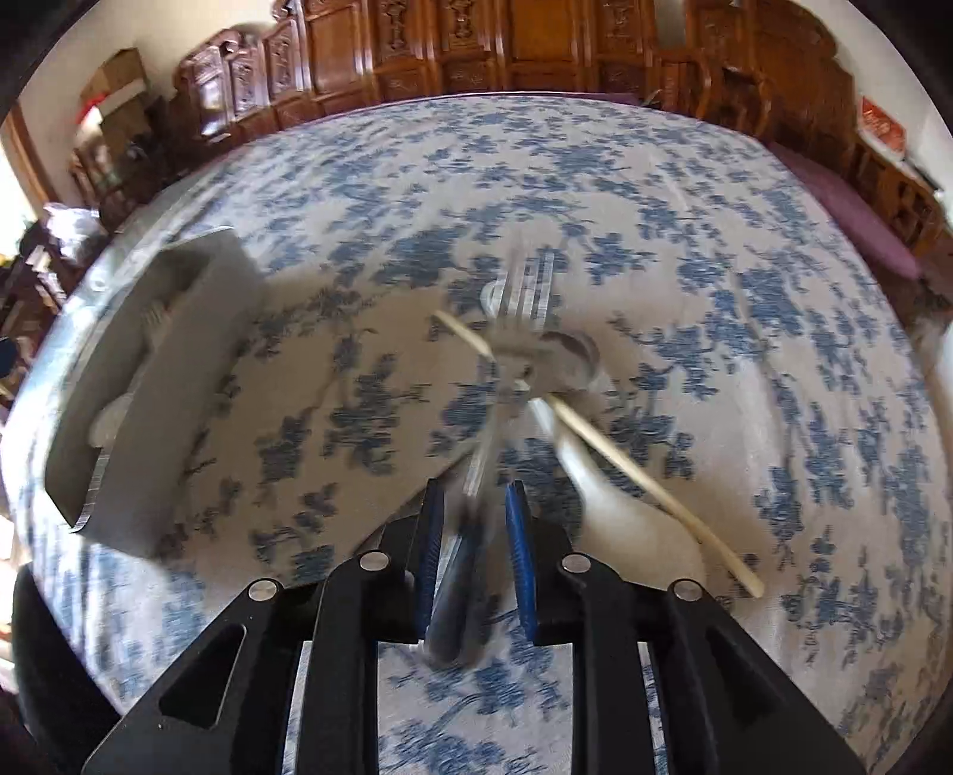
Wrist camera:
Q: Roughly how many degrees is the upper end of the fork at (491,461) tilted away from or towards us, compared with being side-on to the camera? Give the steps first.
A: Ends: upper (532,249); lower (443,669)
Axis, lower to upper (right, down, forward): [0.21, -0.84, 0.51]
Result: away by 29 degrees
